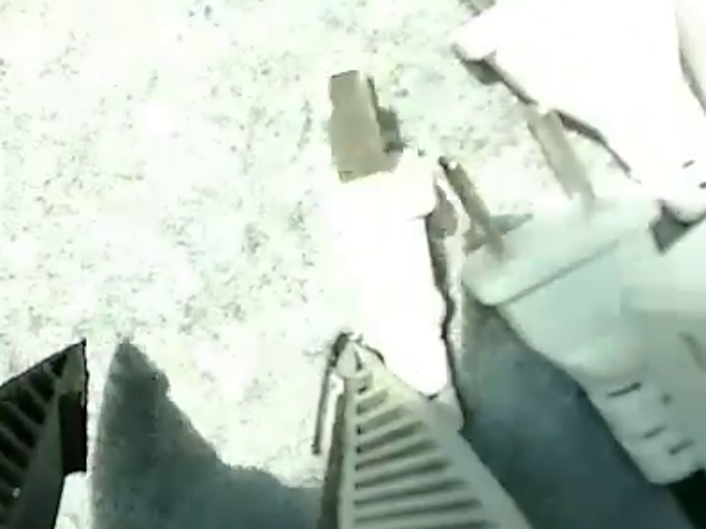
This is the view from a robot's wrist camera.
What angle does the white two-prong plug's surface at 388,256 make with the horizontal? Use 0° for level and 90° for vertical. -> 4°
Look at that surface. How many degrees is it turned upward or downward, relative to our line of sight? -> 12° down
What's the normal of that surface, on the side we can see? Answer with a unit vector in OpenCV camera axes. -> x=-0.02, y=0.22, z=-0.98
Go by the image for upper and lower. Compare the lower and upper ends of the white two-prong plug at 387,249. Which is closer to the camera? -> upper
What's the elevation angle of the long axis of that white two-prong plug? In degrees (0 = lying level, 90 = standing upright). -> 1°
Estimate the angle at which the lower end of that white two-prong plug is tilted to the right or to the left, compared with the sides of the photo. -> 13° right
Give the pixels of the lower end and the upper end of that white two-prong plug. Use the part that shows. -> 430,431 and 346,71
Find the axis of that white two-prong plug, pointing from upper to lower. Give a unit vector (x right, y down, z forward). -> x=0.22, y=0.95, z=0.20
